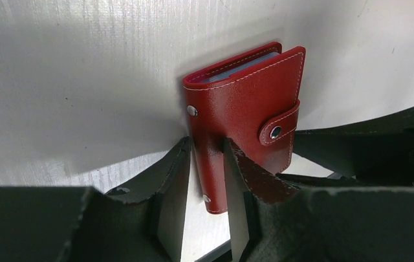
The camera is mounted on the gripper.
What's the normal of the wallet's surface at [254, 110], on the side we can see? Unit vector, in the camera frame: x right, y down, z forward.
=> (0.55, 0.49, -0.68)
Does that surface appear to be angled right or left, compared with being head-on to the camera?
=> right
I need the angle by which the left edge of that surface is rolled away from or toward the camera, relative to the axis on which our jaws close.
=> toward by 34 degrees
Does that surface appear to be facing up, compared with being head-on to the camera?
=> no
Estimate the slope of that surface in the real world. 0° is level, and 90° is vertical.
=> 3 degrees
